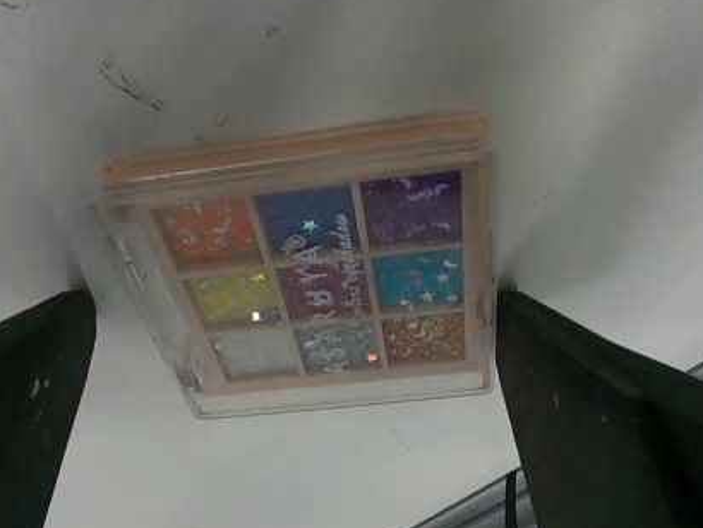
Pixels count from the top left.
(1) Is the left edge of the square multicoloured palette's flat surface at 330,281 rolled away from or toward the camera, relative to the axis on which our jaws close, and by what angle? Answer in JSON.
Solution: {"direction": "away", "degrees": 1}
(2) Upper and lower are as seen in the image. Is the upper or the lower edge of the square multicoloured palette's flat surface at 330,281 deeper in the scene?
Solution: The lower edge.
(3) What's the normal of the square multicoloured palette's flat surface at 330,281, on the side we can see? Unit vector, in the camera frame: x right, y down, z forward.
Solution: x=0.01, y=0.71, z=-0.70
